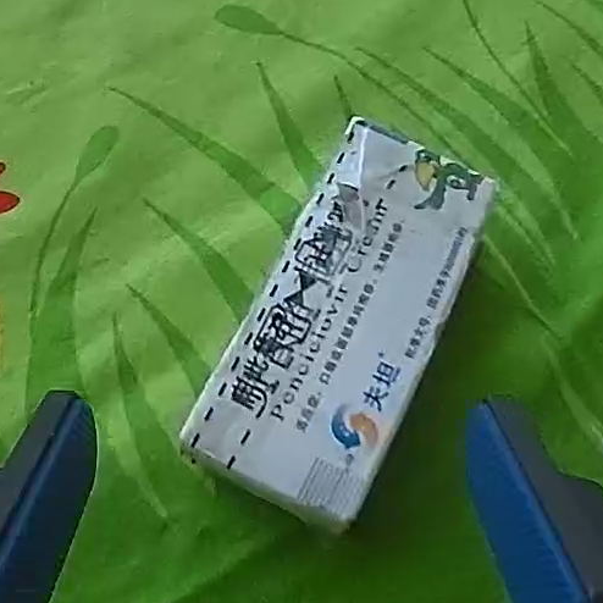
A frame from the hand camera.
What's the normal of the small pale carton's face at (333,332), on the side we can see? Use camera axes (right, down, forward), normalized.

x=0.05, y=-0.34, z=-0.94

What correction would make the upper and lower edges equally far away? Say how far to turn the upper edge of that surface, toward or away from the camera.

turn it toward the camera by 17°

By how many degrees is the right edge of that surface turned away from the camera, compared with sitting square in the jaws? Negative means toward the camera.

0

